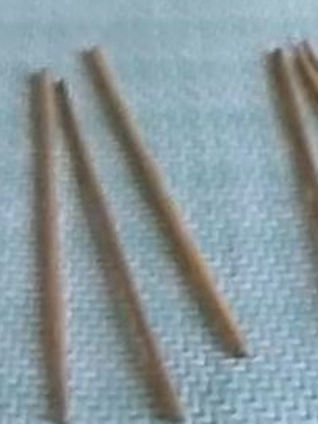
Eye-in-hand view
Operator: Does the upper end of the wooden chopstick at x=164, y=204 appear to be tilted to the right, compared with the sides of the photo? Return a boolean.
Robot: False
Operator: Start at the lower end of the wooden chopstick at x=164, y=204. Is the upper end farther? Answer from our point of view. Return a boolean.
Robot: True
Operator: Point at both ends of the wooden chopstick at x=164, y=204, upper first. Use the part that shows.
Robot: x=90, y=48 and x=241, y=357
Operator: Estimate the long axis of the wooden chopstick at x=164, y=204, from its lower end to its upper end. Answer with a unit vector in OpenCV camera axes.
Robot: x=-0.30, y=-0.65, z=0.69
